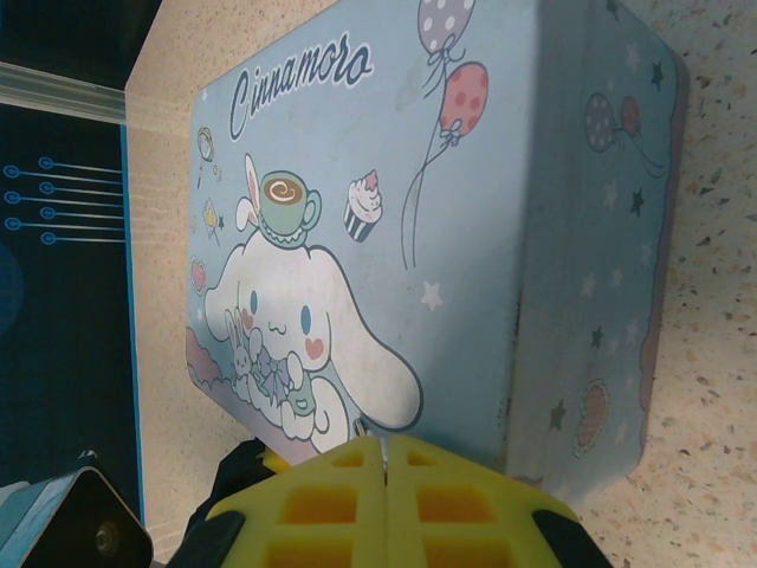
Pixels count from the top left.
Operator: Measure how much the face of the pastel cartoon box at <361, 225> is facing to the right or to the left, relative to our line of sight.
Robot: 52° left
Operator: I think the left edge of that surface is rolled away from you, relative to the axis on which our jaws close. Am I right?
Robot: Yes
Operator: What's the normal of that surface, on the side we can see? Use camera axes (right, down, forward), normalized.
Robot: x=-0.77, y=0.03, z=-0.64
